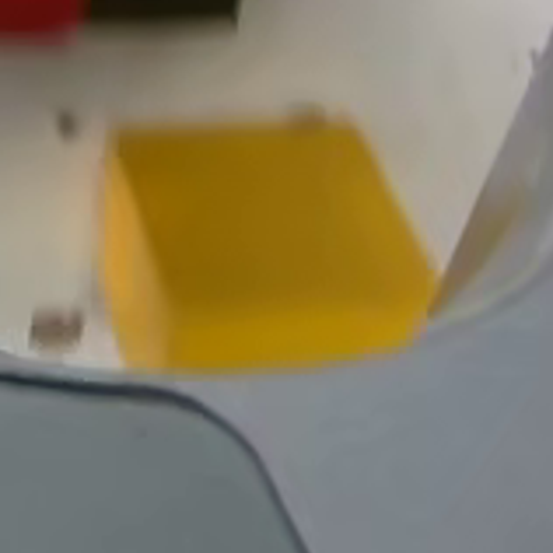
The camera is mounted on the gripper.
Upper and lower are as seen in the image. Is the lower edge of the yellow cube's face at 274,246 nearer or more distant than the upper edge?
nearer
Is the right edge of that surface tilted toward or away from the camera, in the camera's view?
away
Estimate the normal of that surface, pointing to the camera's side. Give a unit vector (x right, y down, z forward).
(0.15, -0.65, -0.74)
